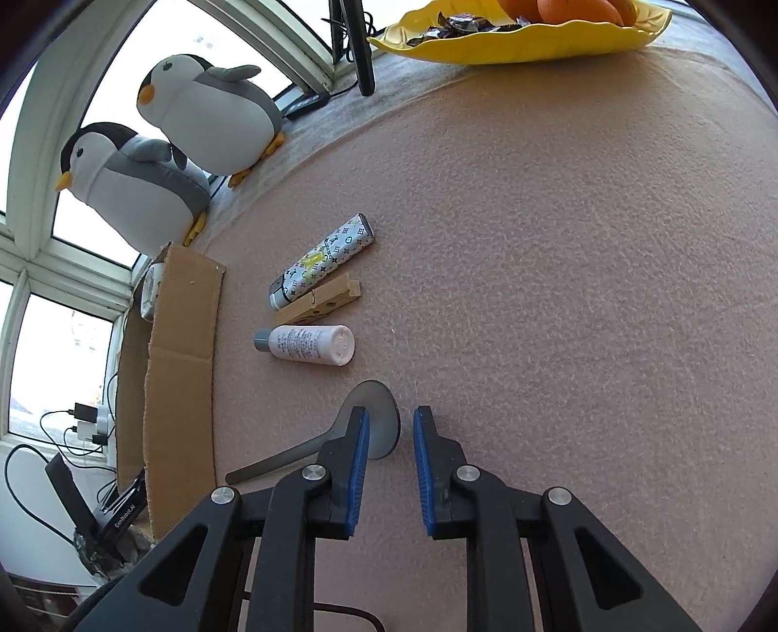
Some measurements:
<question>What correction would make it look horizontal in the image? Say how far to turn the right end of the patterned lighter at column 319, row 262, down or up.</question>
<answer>turn it 40° down</answer>
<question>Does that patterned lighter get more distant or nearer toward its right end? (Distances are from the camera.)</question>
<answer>nearer</answer>
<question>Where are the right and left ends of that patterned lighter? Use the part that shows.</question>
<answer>column 370, row 222 and column 271, row 305</answer>
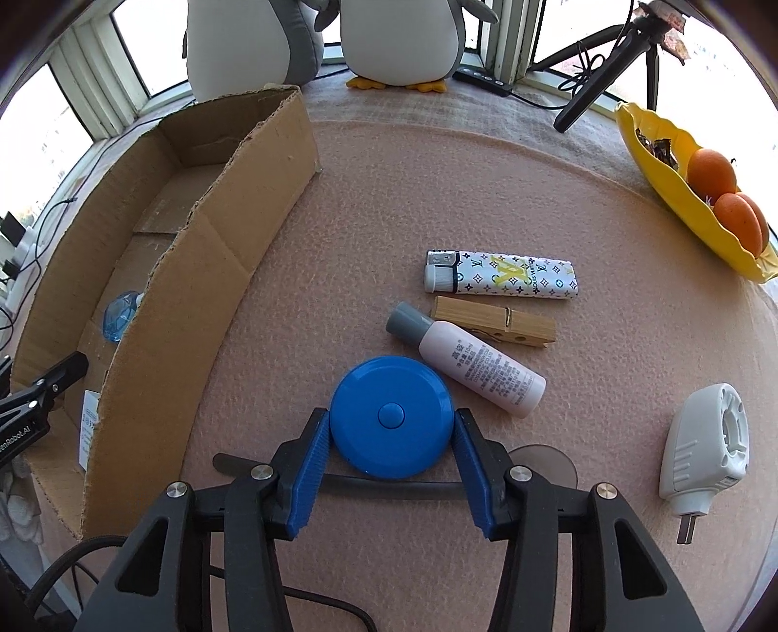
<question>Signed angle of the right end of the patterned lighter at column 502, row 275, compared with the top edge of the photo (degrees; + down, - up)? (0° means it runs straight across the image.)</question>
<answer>4</answer>
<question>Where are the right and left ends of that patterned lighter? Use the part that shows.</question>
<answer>column 579, row 283 and column 424, row 271</answer>
